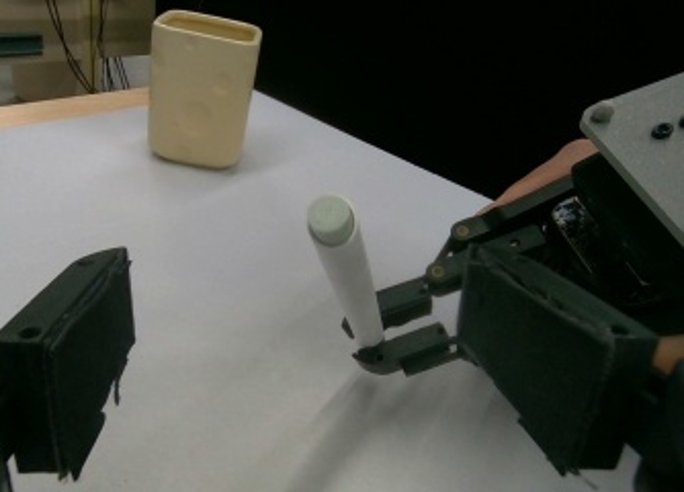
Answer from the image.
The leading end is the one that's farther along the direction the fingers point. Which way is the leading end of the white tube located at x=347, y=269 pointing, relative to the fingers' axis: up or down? down
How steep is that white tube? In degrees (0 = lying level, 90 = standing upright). 52°
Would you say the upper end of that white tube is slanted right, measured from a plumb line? no
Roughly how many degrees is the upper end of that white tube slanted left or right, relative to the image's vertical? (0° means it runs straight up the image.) left by 20°
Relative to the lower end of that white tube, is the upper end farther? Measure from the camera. no
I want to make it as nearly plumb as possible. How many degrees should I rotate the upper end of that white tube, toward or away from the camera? turn it away from the camera by 35°
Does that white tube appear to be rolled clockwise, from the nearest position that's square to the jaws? no
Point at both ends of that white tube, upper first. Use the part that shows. x=320, y=197 and x=375, y=344
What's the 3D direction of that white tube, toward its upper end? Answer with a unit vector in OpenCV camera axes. [-0.16, -0.46, -0.87]
